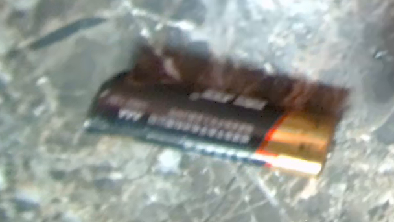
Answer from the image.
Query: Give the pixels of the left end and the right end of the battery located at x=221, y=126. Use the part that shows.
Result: x=94, y=97 and x=329, y=150
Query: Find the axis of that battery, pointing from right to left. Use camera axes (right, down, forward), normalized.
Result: (-0.91, -0.33, 0.24)
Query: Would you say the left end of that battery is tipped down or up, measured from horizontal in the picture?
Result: Up
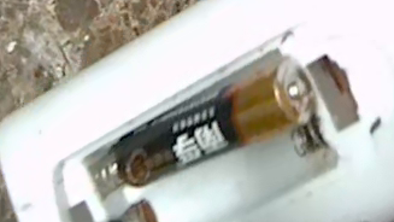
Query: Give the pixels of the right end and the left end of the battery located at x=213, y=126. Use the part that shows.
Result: x=312, y=88 and x=109, y=166
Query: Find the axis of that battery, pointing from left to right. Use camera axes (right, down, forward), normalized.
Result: (0.75, -0.25, -0.61)
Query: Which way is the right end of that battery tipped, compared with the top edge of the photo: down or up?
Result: Up
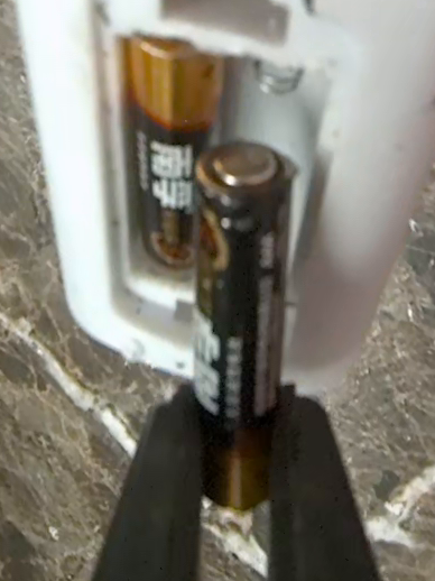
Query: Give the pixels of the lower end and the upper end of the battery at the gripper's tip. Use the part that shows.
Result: x=233, y=510 and x=246, y=141
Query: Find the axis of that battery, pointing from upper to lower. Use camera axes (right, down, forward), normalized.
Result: (-0.02, 0.82, 0.58)
